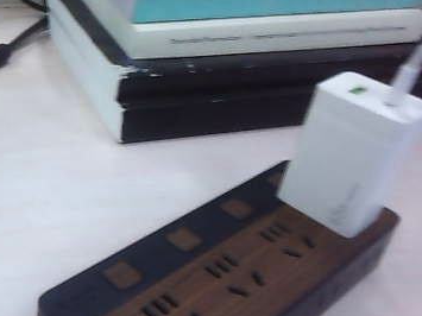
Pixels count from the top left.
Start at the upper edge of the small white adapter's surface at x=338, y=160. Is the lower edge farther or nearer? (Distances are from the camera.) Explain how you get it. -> Normal (right, down, forward): [-0.58, 0.27, -0.77]
Result: farther
